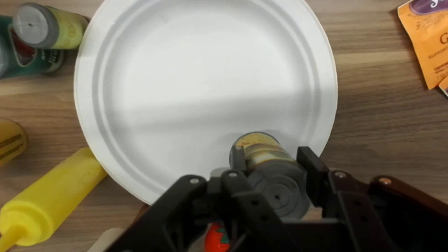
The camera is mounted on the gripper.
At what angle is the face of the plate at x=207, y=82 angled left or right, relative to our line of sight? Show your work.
Normal (right, down, forward): [-0.03, 0.29, -0.96]
Result: 6° left
